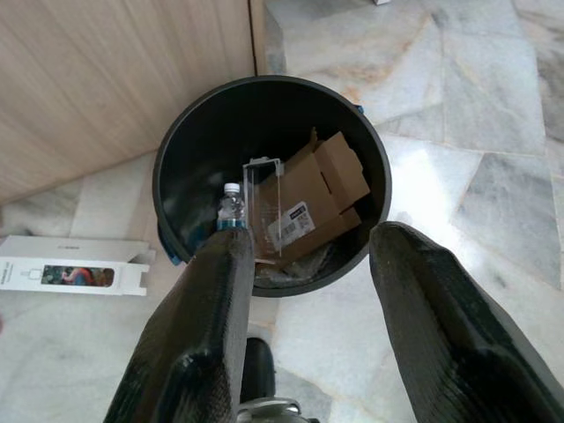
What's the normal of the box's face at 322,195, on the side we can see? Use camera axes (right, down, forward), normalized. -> x=-0.71, y=0.12, z=-0.70
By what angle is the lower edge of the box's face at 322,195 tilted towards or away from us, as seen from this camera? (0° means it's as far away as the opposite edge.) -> away from us by 6 degrees
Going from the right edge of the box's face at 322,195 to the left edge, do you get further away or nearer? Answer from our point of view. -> further away
